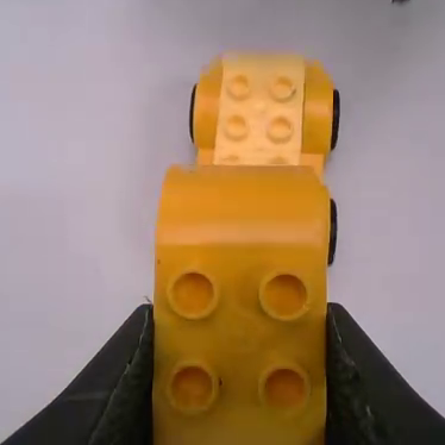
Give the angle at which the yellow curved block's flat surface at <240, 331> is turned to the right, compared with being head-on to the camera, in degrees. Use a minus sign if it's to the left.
0
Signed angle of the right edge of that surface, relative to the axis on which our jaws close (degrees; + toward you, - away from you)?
1
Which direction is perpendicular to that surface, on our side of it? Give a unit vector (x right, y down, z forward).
[-0.03, -0.09, -1.00]
